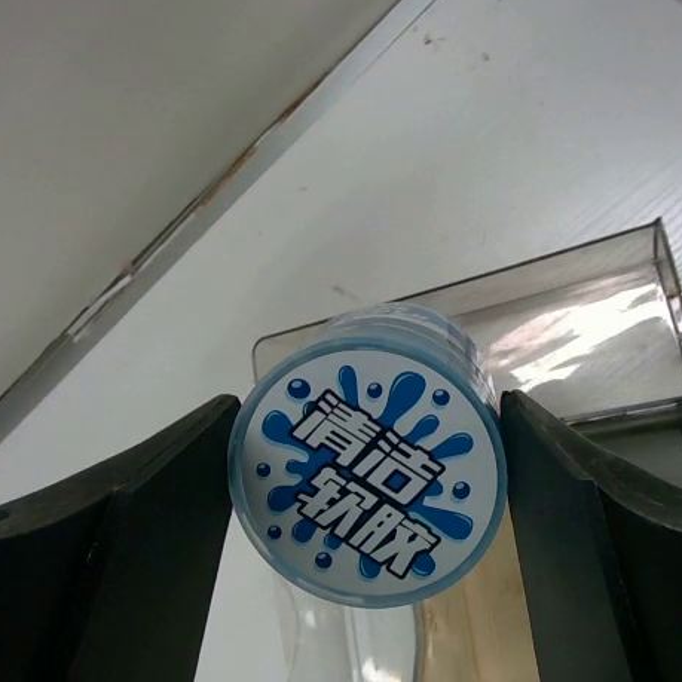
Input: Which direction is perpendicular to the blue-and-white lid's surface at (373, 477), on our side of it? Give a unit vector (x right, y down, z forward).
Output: (-0.24, 0.12, -0.96)
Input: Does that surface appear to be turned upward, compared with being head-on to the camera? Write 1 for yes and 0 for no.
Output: 0
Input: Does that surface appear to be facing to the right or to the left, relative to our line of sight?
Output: To the left.
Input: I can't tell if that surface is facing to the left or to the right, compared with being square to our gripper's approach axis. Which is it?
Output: To the left.
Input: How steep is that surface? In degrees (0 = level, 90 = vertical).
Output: 22°.
